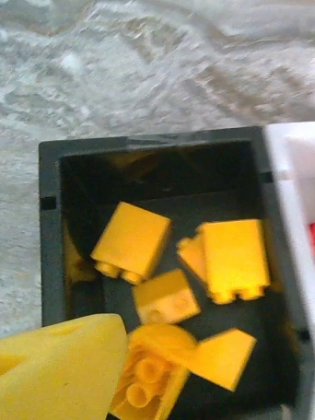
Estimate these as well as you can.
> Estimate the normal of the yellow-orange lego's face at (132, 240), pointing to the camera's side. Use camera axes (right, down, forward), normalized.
(-0.07, -0.32, -0.95)
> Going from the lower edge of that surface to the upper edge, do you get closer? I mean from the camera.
No
